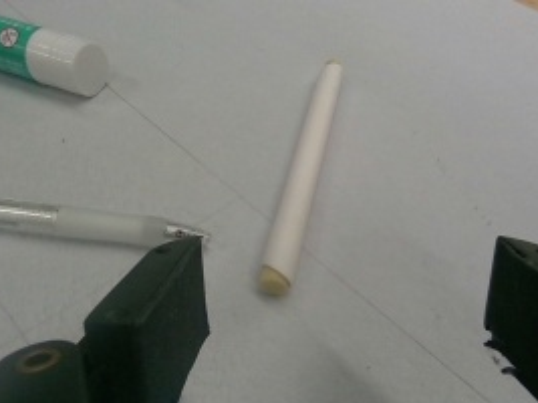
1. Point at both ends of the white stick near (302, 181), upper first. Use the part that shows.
(335, 61) and (271, 294)
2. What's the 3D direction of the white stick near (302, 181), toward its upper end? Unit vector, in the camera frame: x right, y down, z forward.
(0.23, -0.69, 0.68)
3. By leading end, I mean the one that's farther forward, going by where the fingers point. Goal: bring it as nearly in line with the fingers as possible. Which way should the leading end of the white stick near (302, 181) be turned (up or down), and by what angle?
turn it 32 degrees down
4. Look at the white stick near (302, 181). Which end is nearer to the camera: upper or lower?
the lower end
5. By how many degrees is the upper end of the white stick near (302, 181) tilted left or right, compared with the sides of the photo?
15 degrees right
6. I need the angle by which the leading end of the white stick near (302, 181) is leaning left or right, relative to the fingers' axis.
12 degrees right
